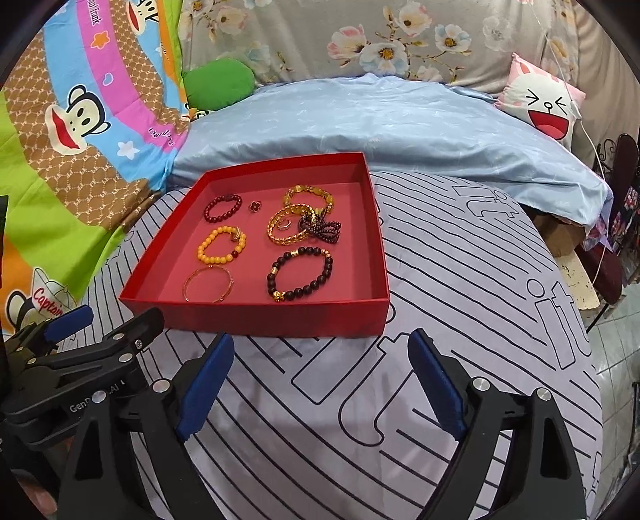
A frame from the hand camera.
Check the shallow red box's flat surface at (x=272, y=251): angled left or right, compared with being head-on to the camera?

Left.

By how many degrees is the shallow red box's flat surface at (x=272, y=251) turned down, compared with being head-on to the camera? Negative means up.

-47

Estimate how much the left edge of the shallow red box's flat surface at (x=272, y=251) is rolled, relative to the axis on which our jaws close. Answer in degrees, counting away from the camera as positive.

7

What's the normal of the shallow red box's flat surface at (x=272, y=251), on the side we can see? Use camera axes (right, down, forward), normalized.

x=-0.12, y=-0.68, z=-0.73

